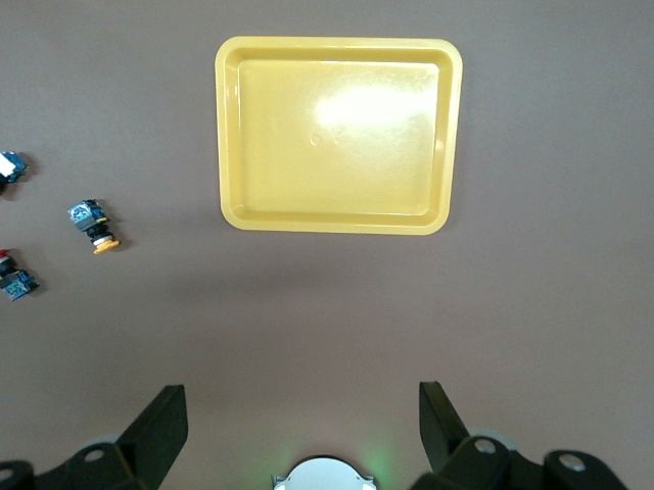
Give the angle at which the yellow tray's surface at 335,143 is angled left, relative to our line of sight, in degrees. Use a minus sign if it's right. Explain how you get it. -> Normal (right, down, forward): [-0.06, 0.24, -0.97]
Result: 2
